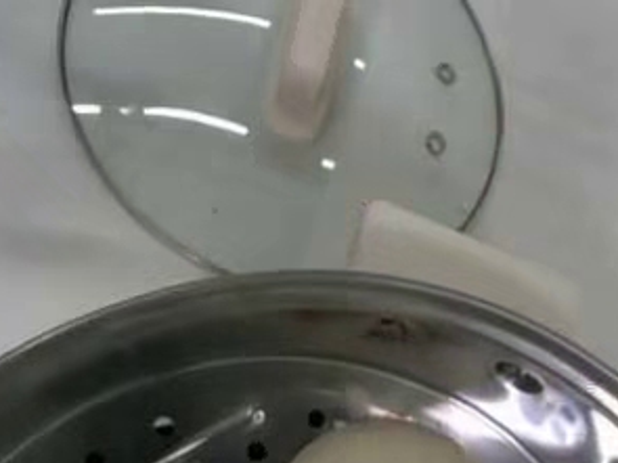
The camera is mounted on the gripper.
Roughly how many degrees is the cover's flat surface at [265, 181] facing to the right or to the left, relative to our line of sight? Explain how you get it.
Normal (right, down, forward): x=0.18, y=-0.40, z=-0.90
Result: 8 deg right
